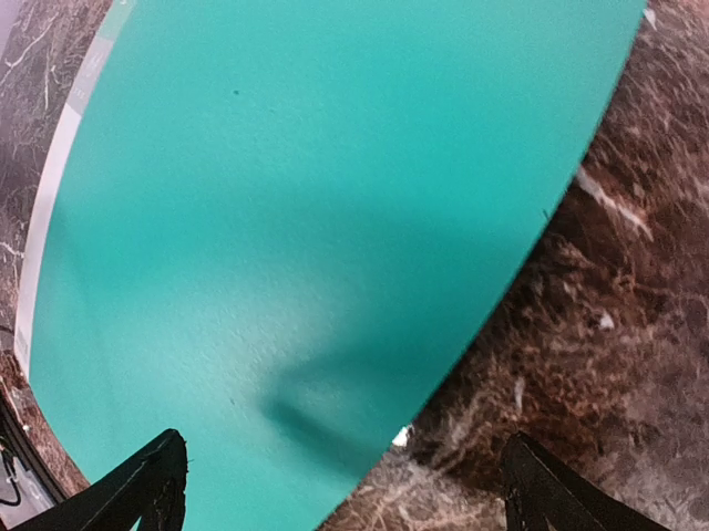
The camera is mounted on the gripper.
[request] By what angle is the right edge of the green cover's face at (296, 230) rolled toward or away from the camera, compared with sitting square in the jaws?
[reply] 21° toward
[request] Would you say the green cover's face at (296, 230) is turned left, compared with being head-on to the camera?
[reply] yep
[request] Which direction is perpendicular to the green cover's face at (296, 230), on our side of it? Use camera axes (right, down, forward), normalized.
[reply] [-0.33, 0.04, -0.94]
